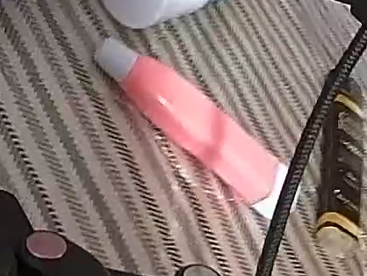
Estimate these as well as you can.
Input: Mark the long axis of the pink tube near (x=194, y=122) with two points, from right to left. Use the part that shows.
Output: (x=281, y=202) and (x=101, y=45)
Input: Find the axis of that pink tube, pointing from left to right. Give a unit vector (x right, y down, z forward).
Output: [0.74, 0.60, 0.31]
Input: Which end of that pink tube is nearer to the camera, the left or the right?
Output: left
